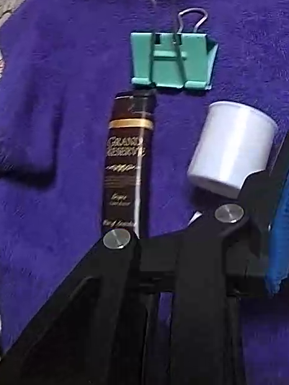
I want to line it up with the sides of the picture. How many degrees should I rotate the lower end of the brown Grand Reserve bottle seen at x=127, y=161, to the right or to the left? Turn it right by 6°.
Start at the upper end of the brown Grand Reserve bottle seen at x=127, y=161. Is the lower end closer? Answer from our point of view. Yes.
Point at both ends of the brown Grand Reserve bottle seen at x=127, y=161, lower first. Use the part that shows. x=123, y=235 and x=137, y=86
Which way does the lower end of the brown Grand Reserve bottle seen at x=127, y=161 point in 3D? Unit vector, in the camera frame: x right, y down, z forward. [-0.09, 0.96, -0.26]
